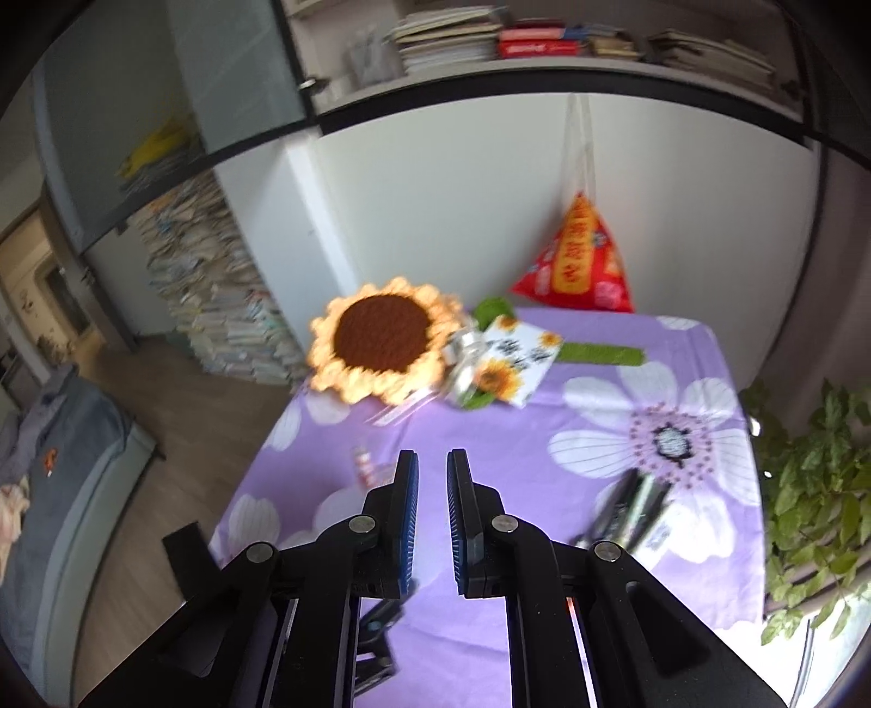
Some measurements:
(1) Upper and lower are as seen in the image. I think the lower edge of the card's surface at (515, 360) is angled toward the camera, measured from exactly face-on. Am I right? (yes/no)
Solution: Yes.
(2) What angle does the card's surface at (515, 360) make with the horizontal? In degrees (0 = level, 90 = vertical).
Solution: 7°.
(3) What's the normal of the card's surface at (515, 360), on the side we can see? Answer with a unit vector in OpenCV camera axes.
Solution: [-0.17, -0.64, -0.75]
